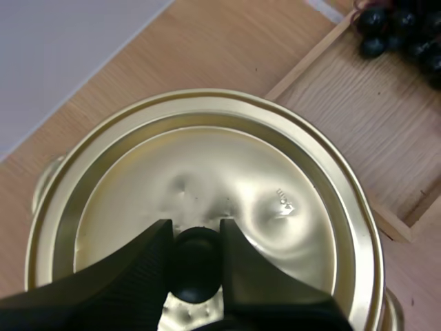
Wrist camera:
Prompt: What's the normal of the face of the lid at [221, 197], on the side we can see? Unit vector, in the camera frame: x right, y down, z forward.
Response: x=-0.04, y=-0.07, z=-1.00

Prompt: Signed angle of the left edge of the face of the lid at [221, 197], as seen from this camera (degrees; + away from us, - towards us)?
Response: 2

